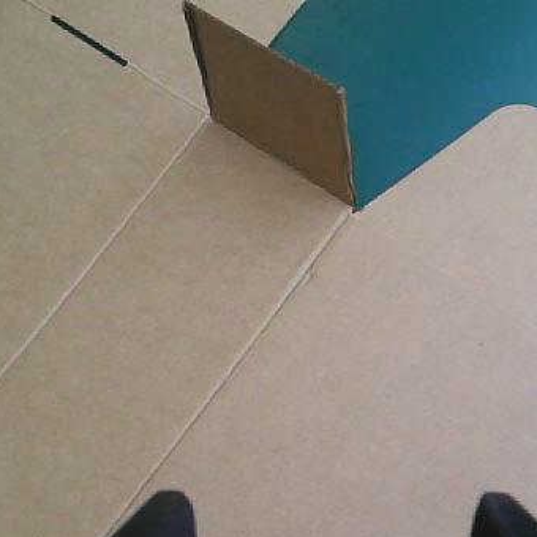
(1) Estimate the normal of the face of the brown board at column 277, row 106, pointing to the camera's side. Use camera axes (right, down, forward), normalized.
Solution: x=-0.61, y=0.74, z=-0.29
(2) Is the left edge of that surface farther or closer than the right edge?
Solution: Farther.
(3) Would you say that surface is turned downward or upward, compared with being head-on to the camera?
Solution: Down.
